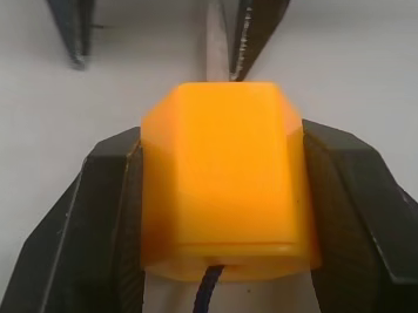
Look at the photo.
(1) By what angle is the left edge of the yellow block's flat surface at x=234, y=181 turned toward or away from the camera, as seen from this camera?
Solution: 5 degrees toward
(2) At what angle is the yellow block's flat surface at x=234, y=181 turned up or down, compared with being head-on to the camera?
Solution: 20 degrees up
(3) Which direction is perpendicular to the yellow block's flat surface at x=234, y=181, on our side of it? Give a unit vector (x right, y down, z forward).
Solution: (0.03, -0.38, -0.92)
